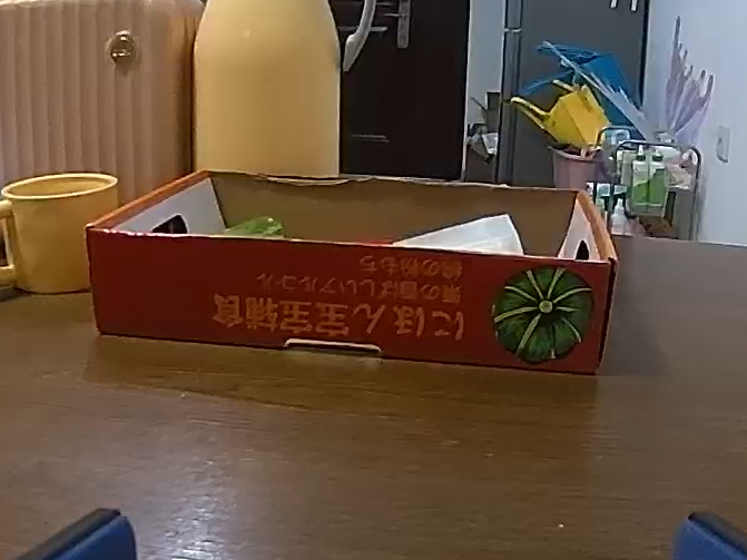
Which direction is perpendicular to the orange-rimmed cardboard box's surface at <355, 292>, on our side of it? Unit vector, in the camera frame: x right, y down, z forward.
(-0.16, 0.33, -0.93)
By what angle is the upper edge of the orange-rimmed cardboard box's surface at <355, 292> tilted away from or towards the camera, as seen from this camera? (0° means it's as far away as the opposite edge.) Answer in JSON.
{"direction": "towards", "degrees": 20}
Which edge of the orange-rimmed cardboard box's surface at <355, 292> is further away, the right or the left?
left
